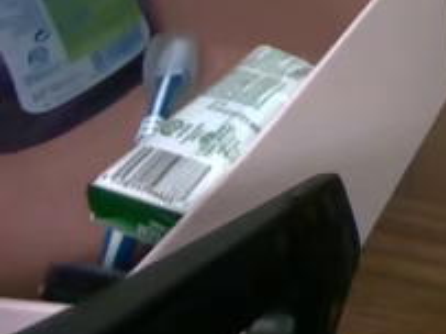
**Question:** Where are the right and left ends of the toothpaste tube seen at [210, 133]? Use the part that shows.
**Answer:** [295, 53] and [109, 227]

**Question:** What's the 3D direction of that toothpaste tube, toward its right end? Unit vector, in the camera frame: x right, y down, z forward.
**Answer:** (0.56, -0.66, 0.50)

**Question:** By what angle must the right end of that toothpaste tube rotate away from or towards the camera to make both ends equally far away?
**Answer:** turn it towards the camera by 32°

